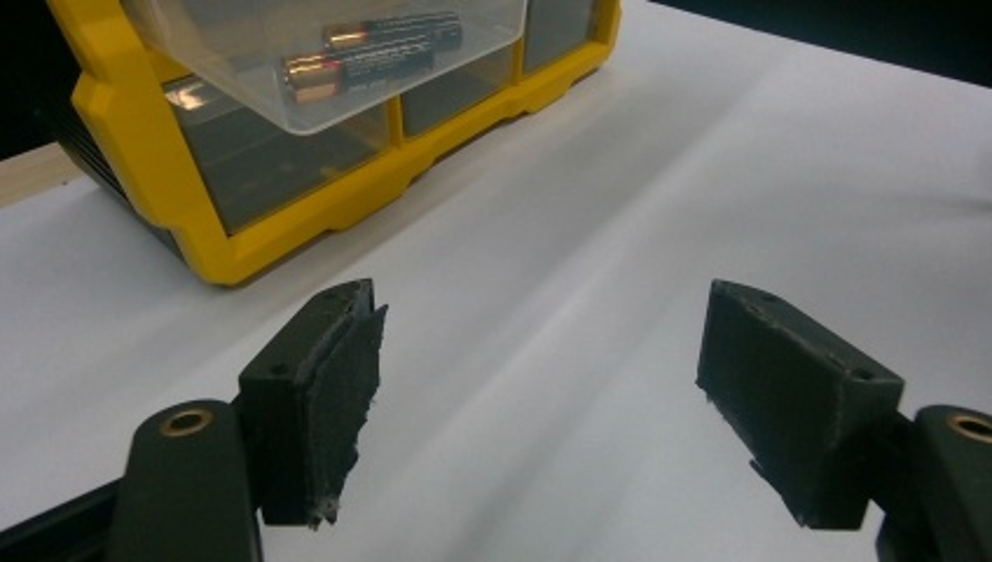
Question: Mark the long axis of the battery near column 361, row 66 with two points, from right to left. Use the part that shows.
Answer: column 434, row 50 and column 285, row 83

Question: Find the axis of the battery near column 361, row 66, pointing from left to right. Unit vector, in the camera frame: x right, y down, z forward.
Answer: [0.65, -0.44, 0.62]

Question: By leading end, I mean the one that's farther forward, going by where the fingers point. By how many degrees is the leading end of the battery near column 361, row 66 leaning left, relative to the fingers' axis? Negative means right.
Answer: -42

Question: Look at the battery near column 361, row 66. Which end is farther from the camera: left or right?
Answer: the right end

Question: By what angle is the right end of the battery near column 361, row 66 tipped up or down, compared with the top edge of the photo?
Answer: 13 degrees up

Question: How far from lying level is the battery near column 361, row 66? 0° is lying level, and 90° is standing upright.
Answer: 7 degrees

